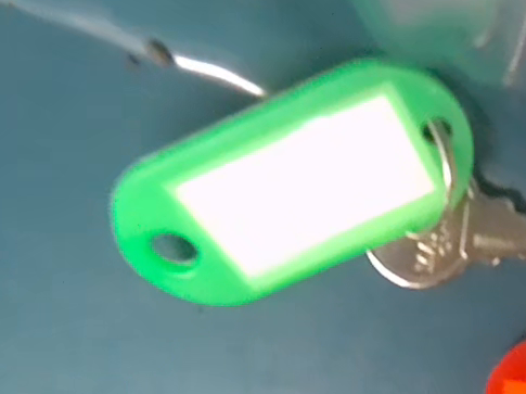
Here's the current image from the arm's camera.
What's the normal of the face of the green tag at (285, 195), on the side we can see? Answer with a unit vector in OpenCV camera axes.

x=-0.26, y=0.13, z=-0.96

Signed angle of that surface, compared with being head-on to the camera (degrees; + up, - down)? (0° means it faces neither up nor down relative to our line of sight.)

-7

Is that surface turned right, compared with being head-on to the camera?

no

